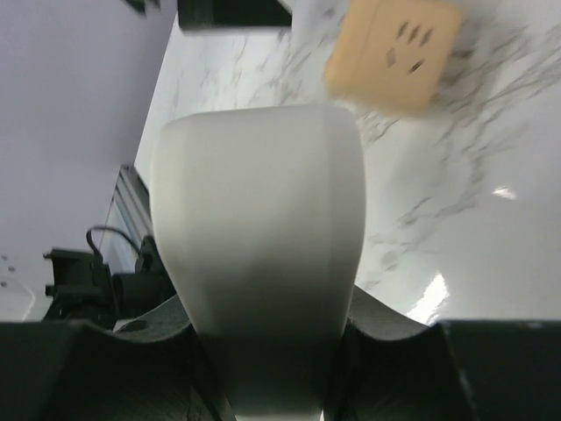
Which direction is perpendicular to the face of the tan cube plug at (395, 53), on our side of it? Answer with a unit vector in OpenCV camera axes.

[-0.12, 0.24, -0.96]

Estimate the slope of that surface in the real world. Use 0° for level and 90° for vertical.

44 degrees

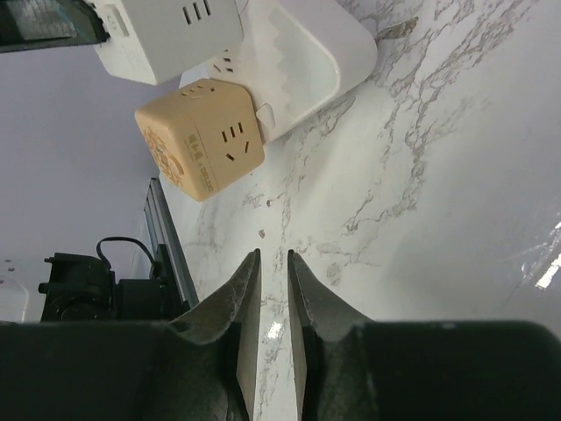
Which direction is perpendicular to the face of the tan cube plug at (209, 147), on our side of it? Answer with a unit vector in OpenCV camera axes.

[0.65, 0.36, -0.66]

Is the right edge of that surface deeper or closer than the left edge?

deeper

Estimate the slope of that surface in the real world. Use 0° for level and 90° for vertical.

75 degrees

